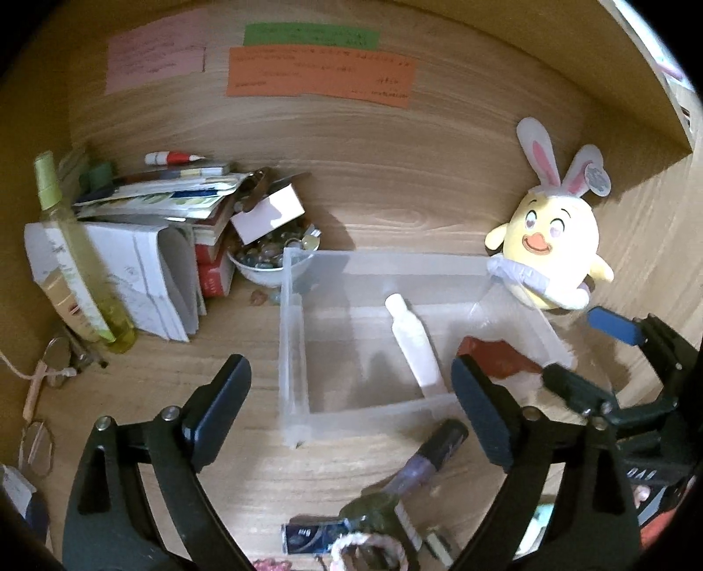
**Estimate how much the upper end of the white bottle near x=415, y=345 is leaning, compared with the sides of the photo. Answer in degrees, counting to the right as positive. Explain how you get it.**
Ends: upper x=390, y=294; lower x=439, y=396
Result: -26

